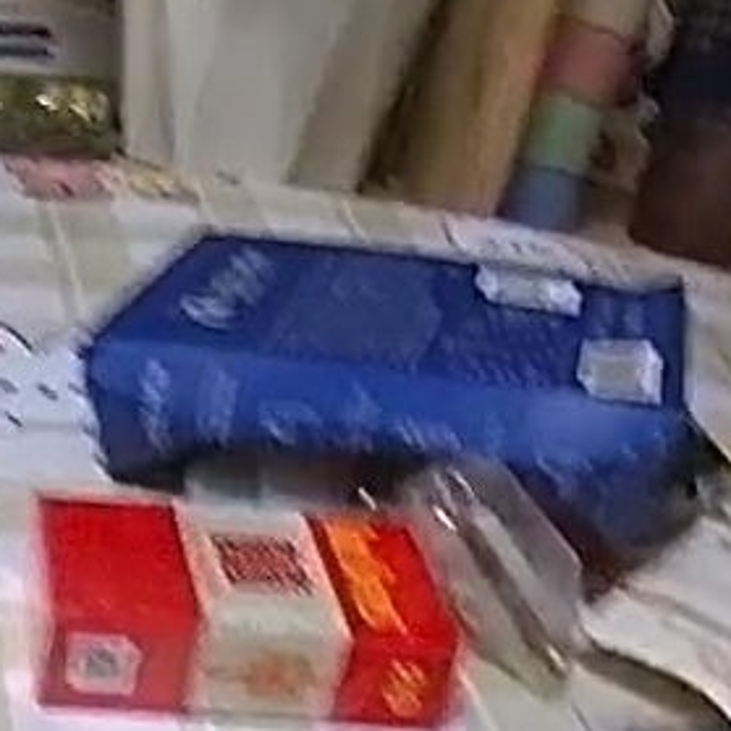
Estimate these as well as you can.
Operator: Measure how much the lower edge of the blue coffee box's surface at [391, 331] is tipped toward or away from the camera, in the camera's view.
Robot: toward by 71°
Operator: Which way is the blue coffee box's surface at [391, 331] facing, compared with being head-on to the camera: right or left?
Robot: right
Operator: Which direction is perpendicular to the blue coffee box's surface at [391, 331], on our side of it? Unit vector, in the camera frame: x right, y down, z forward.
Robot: [0.08, -0.93, -0.35]
